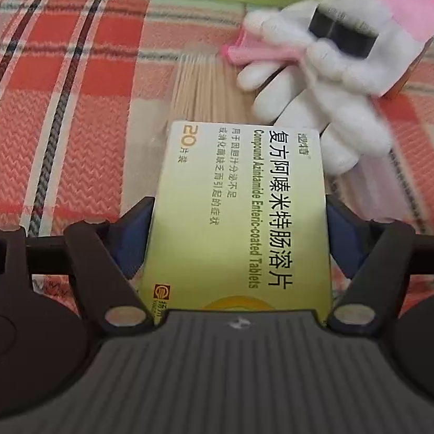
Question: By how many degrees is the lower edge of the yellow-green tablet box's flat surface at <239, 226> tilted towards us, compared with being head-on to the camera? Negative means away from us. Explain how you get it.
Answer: Normal (right, down, forward): (0.00, -0.46, -0.89)
Result: 26

